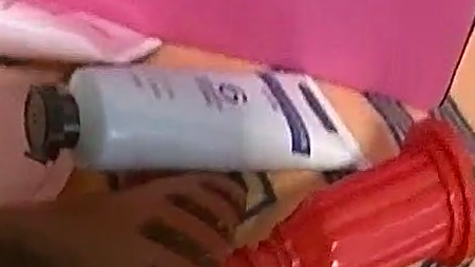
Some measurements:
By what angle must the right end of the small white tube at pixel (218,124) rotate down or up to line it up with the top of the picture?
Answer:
turn it 5° up
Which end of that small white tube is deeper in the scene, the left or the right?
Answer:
right
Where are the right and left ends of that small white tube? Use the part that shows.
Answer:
(366,140) and (67,111)
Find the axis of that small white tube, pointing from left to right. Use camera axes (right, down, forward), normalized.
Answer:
(0.77, 0.06, 0.63)
